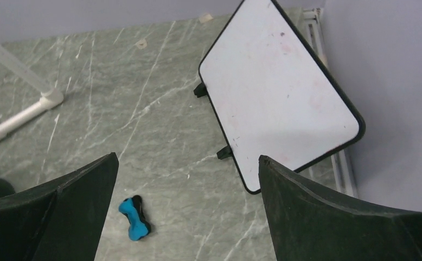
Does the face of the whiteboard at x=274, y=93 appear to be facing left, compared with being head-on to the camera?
Yes.

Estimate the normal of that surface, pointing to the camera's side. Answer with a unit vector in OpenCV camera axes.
x=-0.80, y=0.01, z=-0.61

